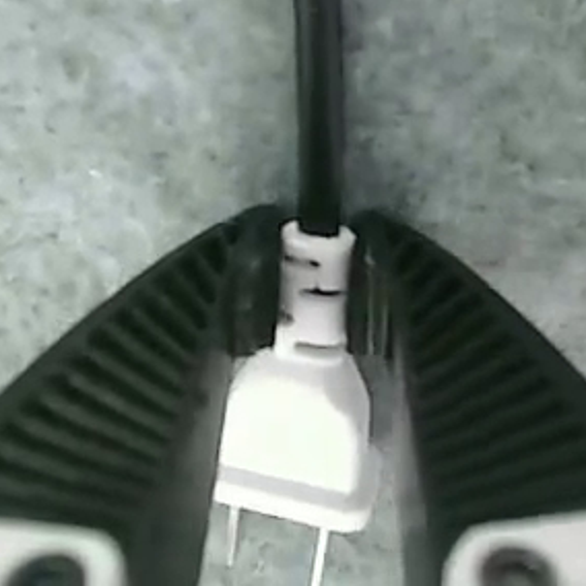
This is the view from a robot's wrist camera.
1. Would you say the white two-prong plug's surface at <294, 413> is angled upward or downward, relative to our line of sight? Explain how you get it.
Normal (right, down, forward): [-0.20, 0.50, -0.84]
Result: Down
